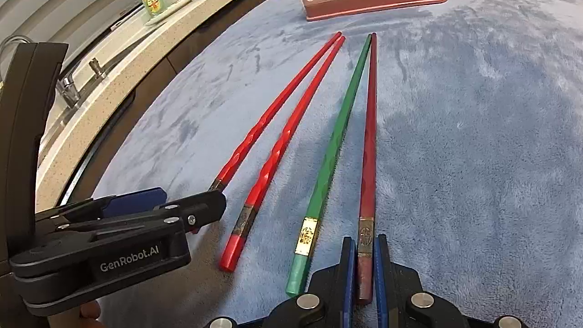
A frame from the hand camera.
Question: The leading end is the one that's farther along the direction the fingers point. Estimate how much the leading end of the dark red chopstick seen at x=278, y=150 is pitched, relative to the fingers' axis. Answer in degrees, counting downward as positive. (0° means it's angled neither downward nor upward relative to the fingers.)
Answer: -40

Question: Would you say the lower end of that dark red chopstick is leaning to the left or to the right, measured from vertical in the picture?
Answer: Left

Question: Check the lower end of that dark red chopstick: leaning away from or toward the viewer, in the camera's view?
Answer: Toward

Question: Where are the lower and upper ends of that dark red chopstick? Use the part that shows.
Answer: x=225, y=271 and x=344, y=35

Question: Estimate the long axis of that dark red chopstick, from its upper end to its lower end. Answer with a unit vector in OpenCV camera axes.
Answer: (-0.35, 0.77, -0.53)

